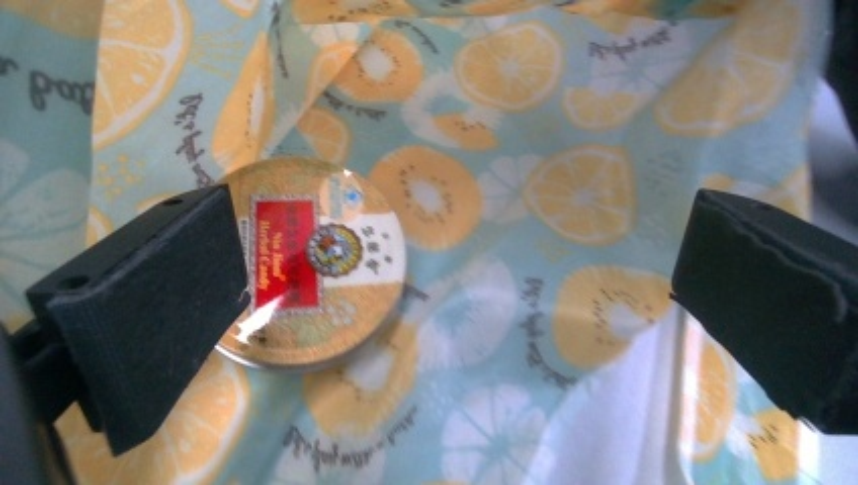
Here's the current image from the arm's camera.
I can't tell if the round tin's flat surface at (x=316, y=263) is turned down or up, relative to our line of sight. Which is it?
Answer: Up
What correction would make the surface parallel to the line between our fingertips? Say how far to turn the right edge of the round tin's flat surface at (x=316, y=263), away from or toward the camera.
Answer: Turn it 13 degrees toward the camera
